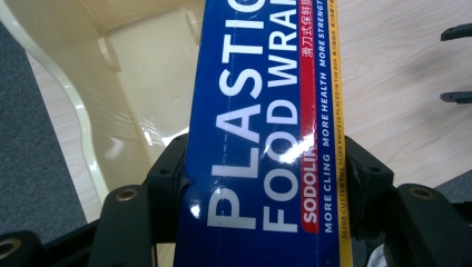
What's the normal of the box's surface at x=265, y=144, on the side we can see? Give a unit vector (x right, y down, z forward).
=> (-0.01, -0.27, -0.96)
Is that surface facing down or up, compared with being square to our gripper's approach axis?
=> up
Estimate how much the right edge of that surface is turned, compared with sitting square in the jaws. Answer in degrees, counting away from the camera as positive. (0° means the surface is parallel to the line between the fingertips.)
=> 0
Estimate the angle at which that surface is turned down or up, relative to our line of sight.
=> 14° up
